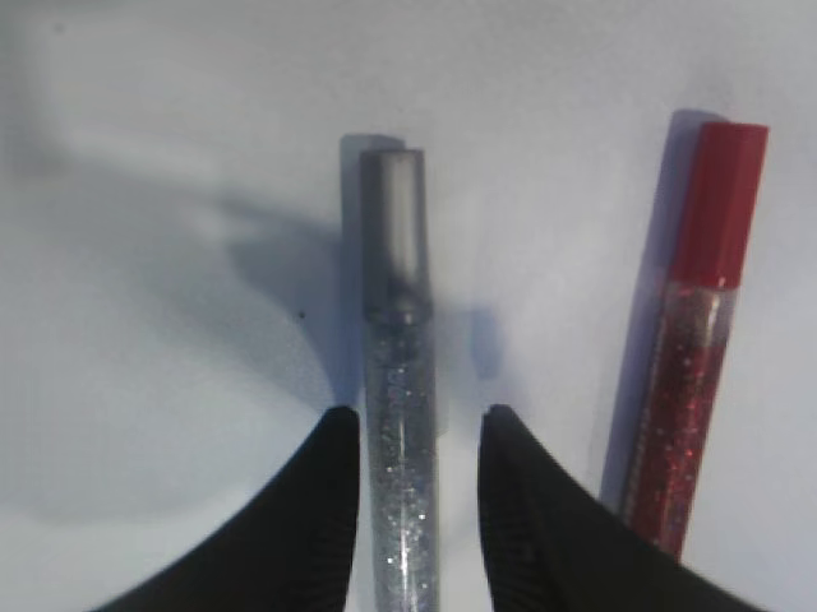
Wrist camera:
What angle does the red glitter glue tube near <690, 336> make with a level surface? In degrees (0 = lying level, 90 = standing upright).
1°.
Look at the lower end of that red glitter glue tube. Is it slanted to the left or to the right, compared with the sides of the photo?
To the left.
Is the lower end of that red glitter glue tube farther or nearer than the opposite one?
Farther.
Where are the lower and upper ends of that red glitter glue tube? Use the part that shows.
<648, 549> and <733, 123>
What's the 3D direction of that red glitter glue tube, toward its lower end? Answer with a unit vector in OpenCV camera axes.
(-0.08, 0.96, 0.28)
